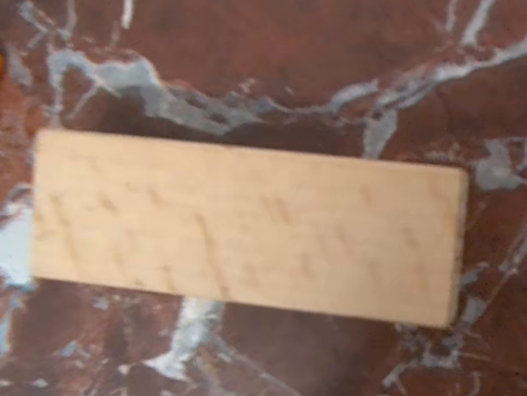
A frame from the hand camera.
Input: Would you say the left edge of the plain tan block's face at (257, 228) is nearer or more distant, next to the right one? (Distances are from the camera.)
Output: more distant
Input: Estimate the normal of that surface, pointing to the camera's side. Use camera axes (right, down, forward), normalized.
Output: x=-0.43, y=0.00, z=-0.90
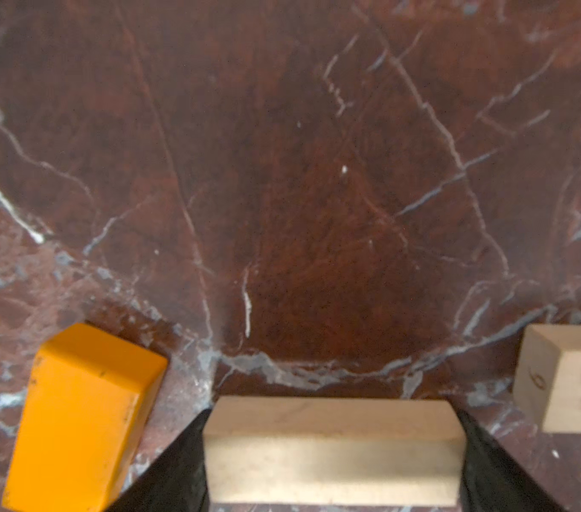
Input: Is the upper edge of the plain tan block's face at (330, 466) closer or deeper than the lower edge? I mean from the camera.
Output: closer
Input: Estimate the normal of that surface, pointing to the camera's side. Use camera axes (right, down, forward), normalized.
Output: x=-0.14, y=0.23, z=-0.96
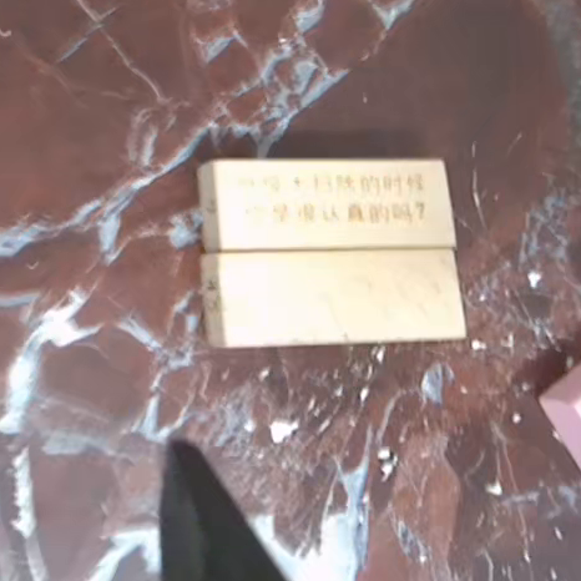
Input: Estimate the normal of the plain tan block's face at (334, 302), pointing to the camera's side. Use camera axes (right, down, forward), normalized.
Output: x=0.43, y=-0.02, z=-0.90
